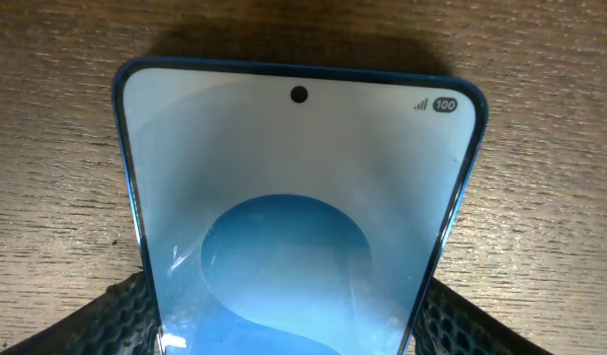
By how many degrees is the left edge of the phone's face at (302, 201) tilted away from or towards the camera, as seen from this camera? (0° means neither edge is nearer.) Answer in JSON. {"direction": "none", "degrees": 0}
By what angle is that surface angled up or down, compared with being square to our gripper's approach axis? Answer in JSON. {"direction": "down", "degrees": 1}
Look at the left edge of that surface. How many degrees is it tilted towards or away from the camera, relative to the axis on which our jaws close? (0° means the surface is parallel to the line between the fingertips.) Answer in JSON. {"direction": "away", "degrees": 2}
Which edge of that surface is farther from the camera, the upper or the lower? lower
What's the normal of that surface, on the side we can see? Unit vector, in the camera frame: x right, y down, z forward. [0.00, 0.45, -0.89]
